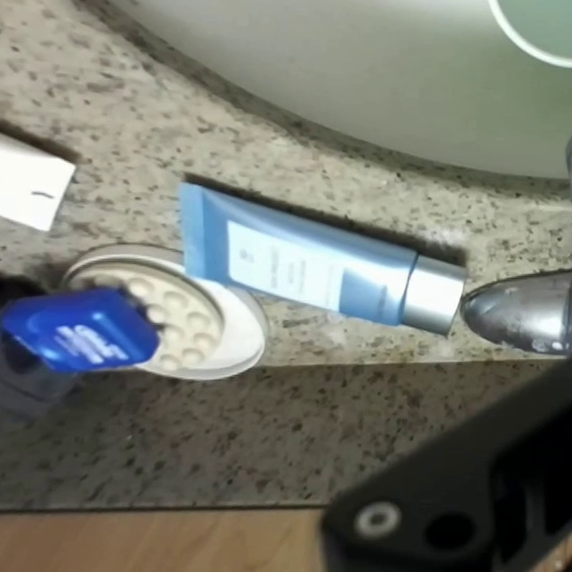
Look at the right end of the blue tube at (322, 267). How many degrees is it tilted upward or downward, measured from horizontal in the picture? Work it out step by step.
Ends: right (458, 304); left (165, 225)
Result: 15 deg down.
